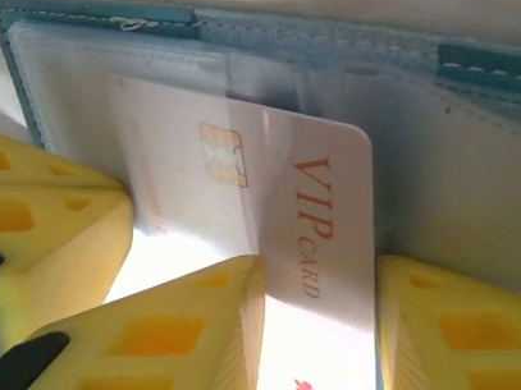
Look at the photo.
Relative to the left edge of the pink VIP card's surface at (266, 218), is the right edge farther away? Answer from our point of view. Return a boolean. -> false
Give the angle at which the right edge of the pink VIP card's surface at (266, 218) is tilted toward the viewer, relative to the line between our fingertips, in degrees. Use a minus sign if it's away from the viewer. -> 29
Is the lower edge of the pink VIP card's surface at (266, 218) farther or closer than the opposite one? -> farther
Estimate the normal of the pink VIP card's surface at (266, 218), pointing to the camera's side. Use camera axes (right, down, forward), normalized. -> x=-0.57, y=0.51, z=-0.65
